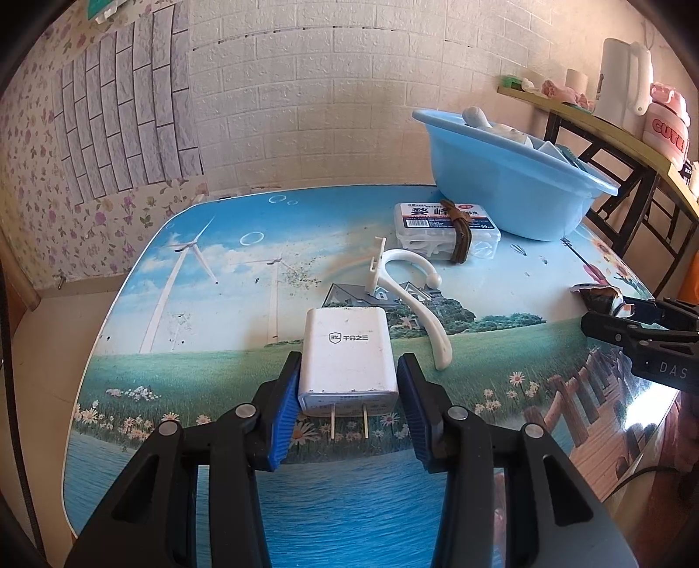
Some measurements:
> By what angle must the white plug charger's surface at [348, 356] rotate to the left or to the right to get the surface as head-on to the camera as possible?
Turn it 3° left
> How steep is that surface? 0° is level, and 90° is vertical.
6°
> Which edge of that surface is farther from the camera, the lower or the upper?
Upper
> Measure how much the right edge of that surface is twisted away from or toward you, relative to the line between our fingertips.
2° away
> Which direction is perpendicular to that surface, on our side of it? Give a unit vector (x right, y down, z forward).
x=0.04, y=-0.69, z=-0.73
